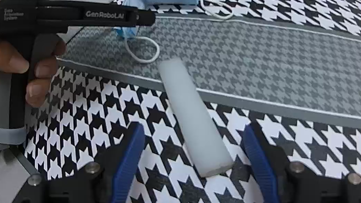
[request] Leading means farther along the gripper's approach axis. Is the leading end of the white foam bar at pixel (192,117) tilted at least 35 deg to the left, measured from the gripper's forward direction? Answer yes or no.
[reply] No.
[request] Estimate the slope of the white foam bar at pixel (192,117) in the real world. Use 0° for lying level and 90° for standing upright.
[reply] 1 deg.
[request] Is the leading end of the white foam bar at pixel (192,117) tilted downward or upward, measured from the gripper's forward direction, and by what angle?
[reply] 26 deg upward.
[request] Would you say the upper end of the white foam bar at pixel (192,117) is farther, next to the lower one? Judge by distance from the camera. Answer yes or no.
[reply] Yes.
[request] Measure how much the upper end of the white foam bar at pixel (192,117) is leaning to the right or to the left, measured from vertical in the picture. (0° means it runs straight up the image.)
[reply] 23 deg to the left.
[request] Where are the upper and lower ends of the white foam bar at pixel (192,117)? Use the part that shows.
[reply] (167,59) and (217,174)
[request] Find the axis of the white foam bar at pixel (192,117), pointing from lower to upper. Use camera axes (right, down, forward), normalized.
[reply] (-0.28, -0.71, 0.64)
